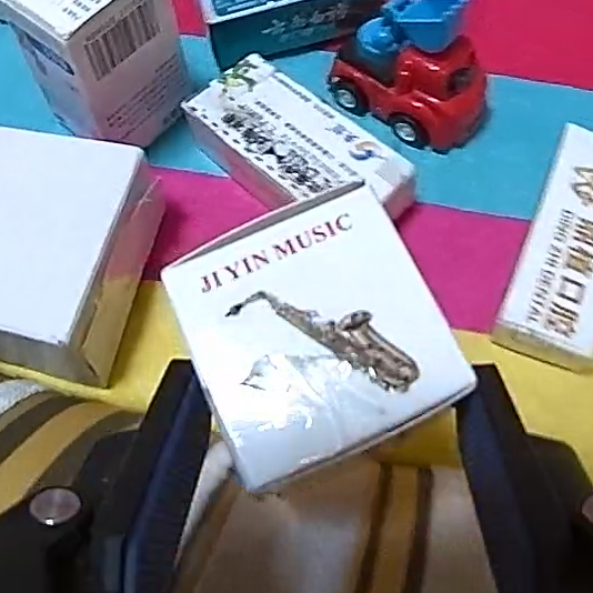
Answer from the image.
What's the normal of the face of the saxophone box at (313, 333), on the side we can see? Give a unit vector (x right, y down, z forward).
[-0.06, -0.31, -0.95]

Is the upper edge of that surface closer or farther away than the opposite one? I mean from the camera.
Farther away.

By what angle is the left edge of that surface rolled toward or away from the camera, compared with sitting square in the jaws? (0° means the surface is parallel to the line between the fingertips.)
1 deg away.

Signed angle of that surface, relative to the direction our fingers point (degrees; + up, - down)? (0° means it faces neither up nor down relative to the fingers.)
41

